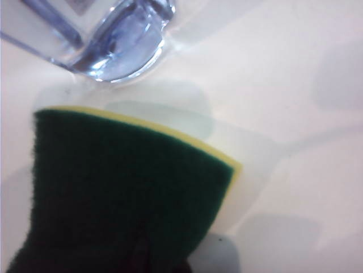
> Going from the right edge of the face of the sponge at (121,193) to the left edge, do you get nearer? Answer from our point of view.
No
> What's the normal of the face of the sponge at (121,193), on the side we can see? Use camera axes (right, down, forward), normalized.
x=-0.24, y=-0.13, z=-0.96
